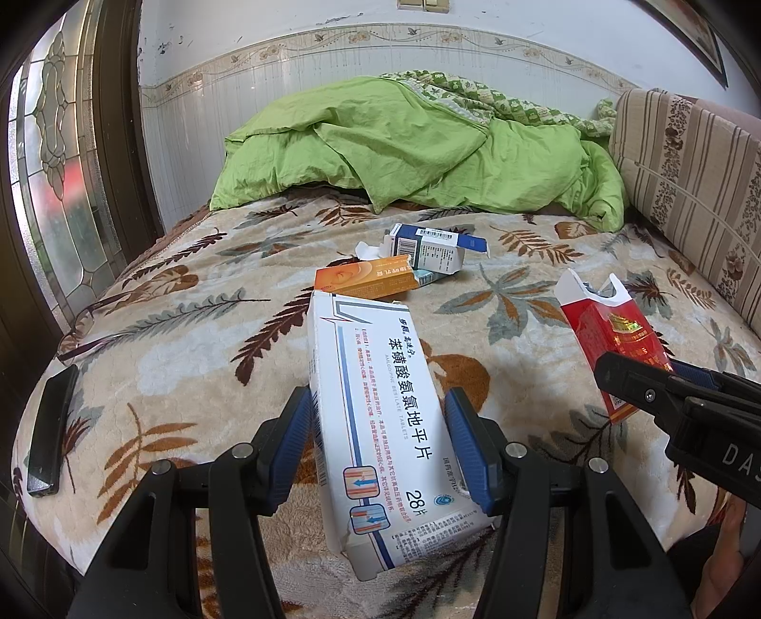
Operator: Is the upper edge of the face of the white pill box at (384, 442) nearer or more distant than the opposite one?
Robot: more distant
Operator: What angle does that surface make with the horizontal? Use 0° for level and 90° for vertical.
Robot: 21 degrees
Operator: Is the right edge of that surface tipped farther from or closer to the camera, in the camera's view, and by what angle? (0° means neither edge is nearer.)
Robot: 19 degrees farther
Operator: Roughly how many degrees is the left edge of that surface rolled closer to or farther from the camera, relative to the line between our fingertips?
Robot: 16 degrees closer
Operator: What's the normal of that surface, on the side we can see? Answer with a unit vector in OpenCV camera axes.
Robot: (0.30, -0.68, -0.67)
